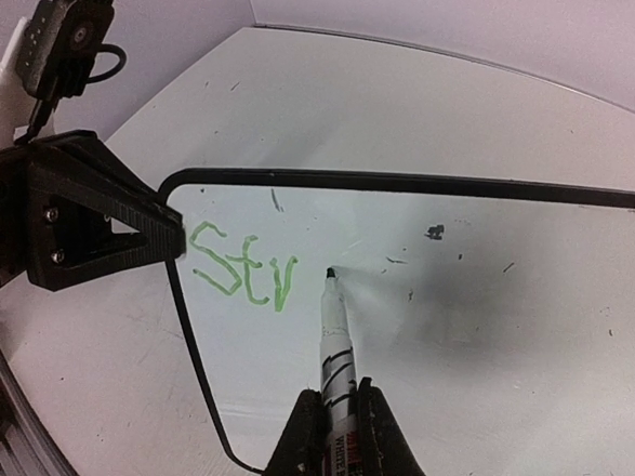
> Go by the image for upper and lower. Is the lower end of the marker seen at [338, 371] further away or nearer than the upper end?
nearer
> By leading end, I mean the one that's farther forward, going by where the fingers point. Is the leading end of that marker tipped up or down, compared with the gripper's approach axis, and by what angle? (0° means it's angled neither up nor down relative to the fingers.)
5° down
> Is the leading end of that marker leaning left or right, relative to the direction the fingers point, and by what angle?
3° left
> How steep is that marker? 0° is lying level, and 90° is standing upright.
31°
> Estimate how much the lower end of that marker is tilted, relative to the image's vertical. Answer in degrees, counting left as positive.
-5
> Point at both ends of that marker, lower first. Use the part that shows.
[346, 475] and [330, 267]
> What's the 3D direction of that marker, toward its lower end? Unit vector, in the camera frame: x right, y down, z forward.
[0.00, 0.41, -0.91]
